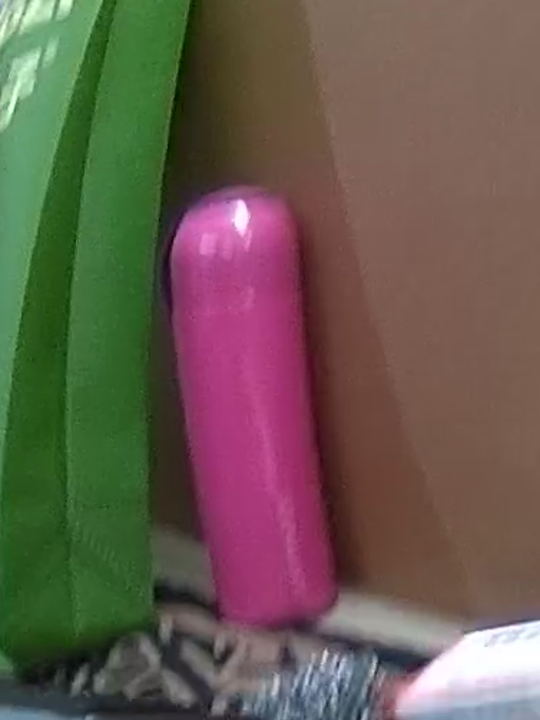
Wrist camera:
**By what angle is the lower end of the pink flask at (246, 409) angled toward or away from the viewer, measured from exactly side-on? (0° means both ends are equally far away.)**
away by 2°

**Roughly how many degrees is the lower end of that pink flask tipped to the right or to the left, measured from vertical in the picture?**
right by 7°

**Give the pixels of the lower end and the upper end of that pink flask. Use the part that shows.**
(282, 627) and (228, 190)

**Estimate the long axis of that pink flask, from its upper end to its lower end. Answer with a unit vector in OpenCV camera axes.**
[0.14, 0.99, 0.00]

